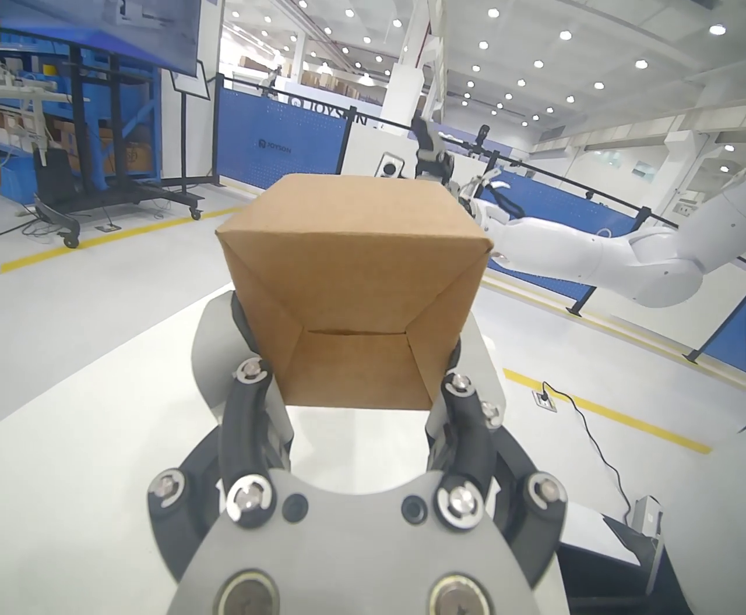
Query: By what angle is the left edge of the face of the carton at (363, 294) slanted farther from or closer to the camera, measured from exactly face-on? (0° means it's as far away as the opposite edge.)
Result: farther by 2°
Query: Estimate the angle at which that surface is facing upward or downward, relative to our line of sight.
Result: down by 35°
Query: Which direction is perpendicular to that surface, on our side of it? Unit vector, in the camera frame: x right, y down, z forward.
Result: (0.00, 0.61, -0.79)
